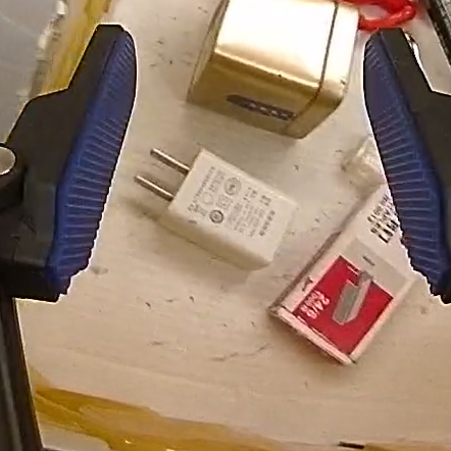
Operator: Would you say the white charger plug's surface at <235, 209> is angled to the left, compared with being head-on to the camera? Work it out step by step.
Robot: Normal (right, down, forward): (0.25, -0.16, -0.95)
Result: Nope.
